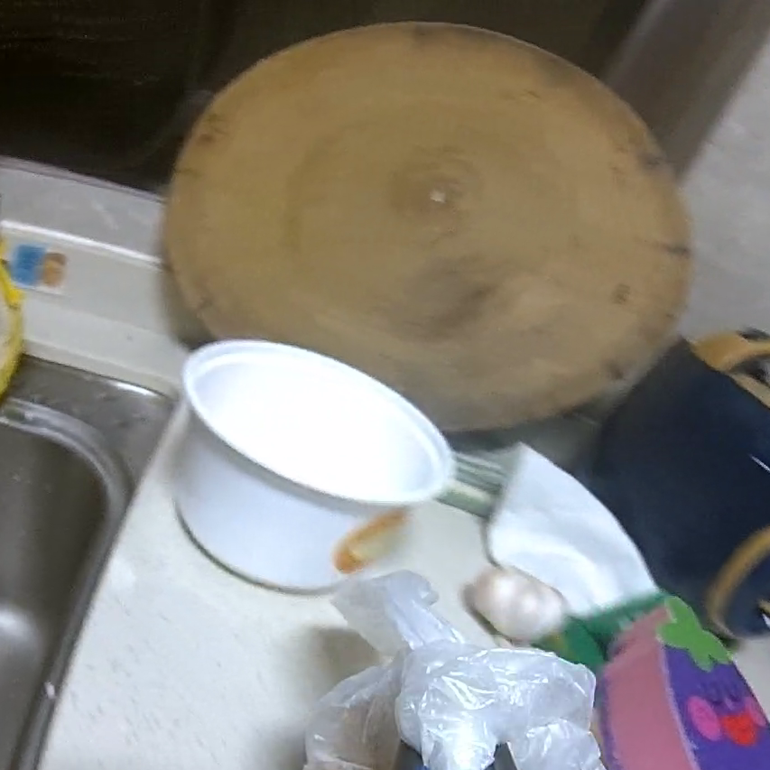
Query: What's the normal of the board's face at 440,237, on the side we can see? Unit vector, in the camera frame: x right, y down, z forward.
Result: x=0.04, y=0.08, z=-1.00
